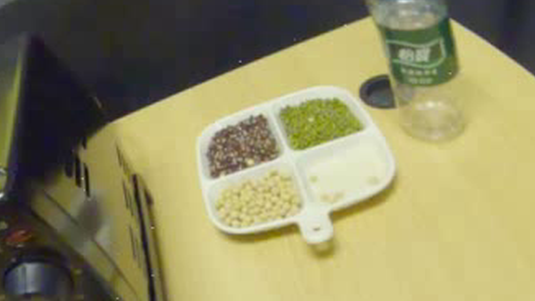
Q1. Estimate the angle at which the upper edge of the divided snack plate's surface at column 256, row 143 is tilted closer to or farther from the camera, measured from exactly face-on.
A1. 50 deg farther

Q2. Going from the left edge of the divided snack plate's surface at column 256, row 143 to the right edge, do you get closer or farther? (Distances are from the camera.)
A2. closer

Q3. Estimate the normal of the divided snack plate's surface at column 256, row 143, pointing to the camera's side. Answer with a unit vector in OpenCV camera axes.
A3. [-0.28, -0.72, -0.63]

